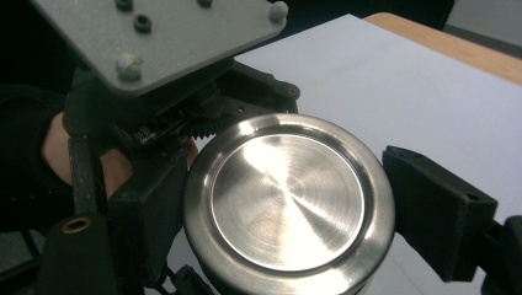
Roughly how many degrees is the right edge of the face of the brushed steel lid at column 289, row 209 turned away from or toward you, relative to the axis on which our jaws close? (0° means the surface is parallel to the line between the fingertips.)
Toward by 2 degrees.
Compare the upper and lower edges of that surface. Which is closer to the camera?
Lower.
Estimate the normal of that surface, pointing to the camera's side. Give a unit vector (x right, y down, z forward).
(-0.03, -0.51, -0.86)
